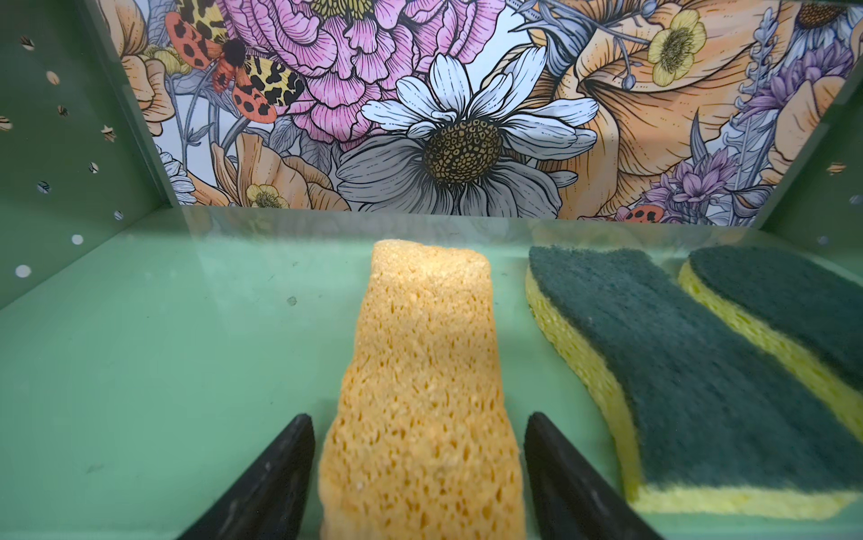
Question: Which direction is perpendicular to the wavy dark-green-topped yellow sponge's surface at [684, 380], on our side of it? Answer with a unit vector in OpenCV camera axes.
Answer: [0.09, -0.79, -0.60]

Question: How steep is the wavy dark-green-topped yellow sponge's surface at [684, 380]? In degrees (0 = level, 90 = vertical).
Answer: 2°

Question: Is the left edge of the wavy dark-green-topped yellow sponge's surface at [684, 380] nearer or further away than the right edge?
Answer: nearer

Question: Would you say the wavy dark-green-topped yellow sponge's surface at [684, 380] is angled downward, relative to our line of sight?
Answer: no

